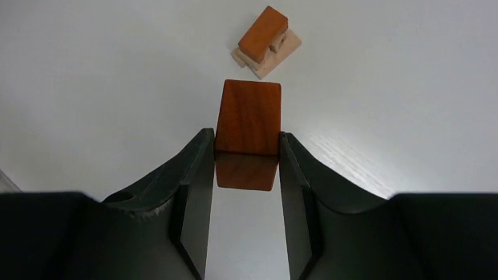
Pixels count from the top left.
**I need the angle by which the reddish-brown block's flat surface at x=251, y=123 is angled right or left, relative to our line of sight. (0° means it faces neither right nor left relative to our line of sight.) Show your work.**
Normal (right, down, forward): (-0.03, -0.38, -0.93)
Result: left by 1 deg

